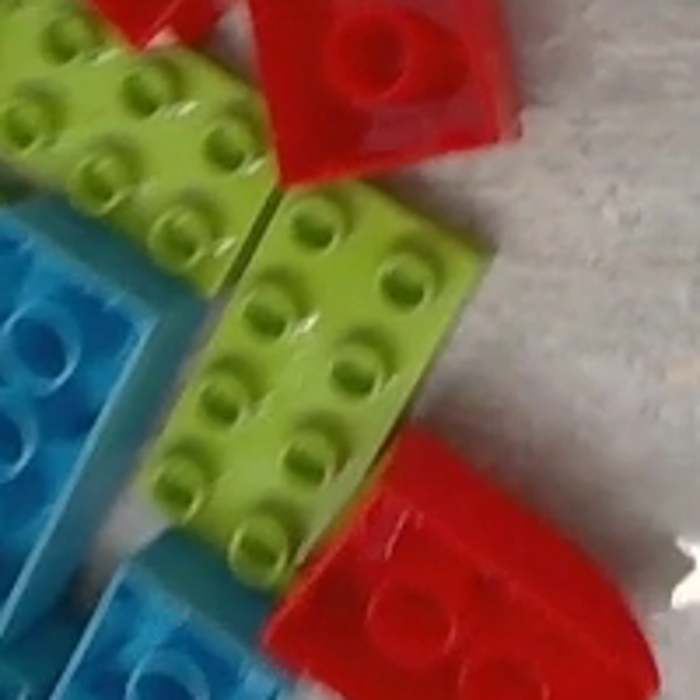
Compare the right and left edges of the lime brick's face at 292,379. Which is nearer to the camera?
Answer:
Right
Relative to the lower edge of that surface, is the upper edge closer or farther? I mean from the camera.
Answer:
Closer
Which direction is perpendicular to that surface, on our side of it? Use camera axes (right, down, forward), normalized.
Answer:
x=-0.33, y=0.26, z=-0.91
